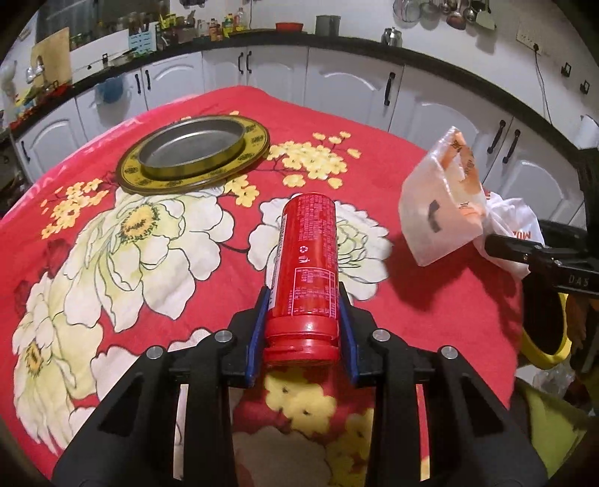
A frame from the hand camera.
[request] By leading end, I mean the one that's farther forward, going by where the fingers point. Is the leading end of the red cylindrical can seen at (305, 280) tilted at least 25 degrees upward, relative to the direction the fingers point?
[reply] yes
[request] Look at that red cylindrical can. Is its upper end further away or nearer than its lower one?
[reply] further away
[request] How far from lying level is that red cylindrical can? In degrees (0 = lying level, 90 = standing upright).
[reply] 3 degrees
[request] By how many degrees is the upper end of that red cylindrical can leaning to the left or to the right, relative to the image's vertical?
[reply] to the right by 3 degrees
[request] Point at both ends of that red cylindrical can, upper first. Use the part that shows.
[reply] (310, 193) and (300, 366)
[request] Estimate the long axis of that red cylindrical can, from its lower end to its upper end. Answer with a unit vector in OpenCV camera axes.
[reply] (0.07, -0.80, 0.59)
